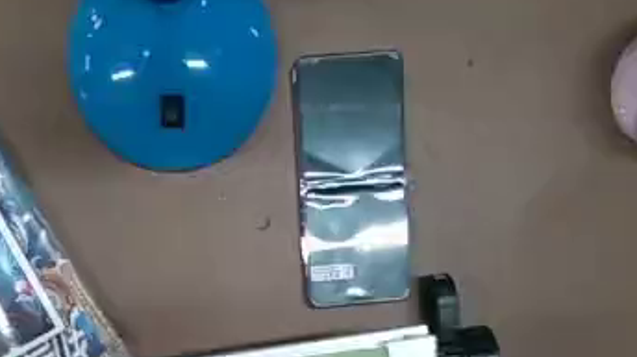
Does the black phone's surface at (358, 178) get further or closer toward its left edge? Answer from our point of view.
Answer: Closer.
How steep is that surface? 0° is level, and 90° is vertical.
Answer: 1°.
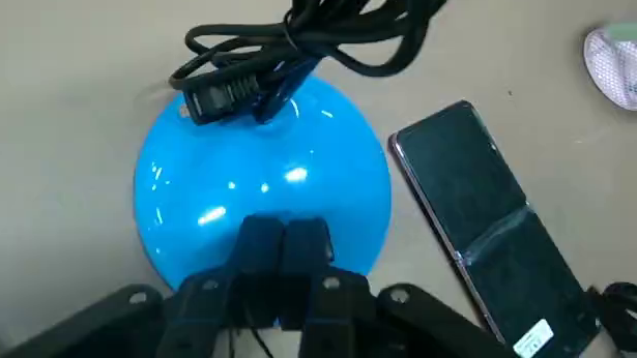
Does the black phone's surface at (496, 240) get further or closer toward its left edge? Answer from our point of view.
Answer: Closer.
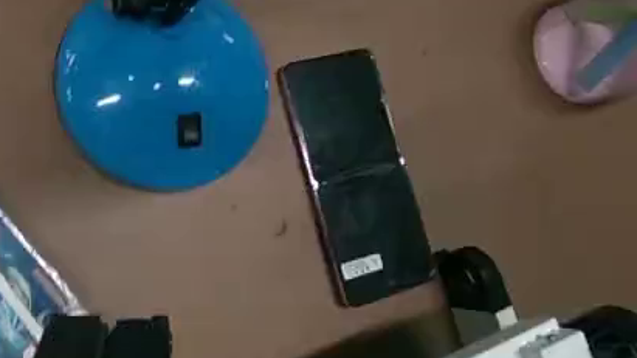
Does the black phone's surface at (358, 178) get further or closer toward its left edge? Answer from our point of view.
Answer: Closer.
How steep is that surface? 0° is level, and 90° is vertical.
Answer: 1°.
